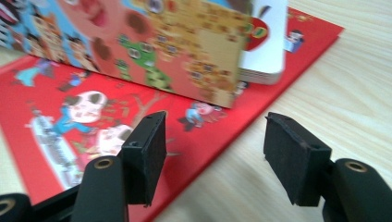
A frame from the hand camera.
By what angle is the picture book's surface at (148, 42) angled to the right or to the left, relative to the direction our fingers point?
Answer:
22° left.
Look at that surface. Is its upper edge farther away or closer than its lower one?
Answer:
Closer.
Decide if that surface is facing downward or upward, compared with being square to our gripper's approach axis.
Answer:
Down.
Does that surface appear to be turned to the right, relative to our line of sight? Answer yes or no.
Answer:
No.
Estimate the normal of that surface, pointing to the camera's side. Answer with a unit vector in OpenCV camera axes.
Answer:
(-0.35, 0.60, -0.72)
